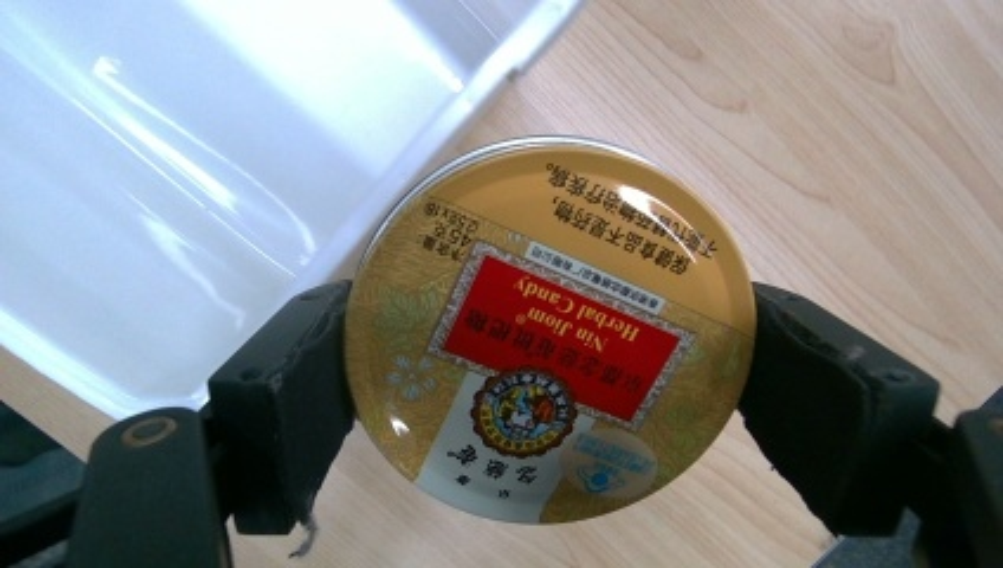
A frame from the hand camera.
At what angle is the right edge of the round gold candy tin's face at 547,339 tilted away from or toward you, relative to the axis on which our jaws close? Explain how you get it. Normal (right, down, forward): [0.04, 0.24, -0.97]
Line between the fingertips: [1.00, 0.01, 0.01]
Result: away by 2 degrees
